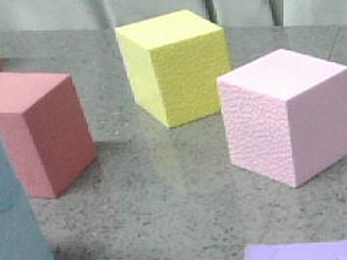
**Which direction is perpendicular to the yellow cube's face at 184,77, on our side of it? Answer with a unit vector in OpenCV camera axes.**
[0.38, 0.30, -0.87]

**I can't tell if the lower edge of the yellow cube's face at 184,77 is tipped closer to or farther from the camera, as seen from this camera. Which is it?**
Farther

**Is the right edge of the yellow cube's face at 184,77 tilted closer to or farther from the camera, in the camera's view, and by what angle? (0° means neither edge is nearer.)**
Farther by 24°

